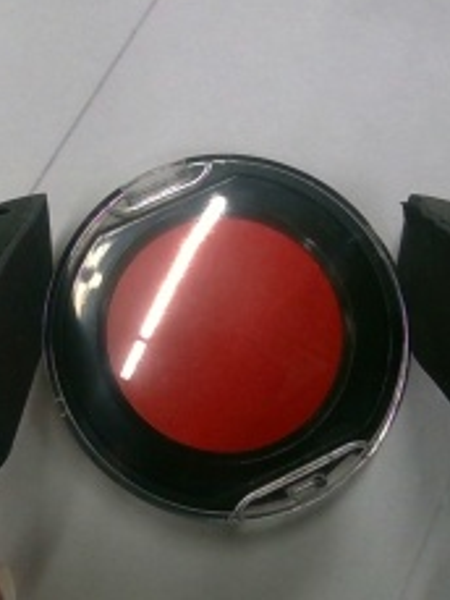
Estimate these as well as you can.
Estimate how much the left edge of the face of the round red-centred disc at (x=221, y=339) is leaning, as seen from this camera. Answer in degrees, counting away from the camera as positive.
-4
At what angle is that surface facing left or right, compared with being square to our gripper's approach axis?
1 deg right
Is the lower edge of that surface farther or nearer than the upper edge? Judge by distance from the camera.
Nearer
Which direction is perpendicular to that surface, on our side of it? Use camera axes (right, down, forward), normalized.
x=0.08, y=-0.21, z=-0.98
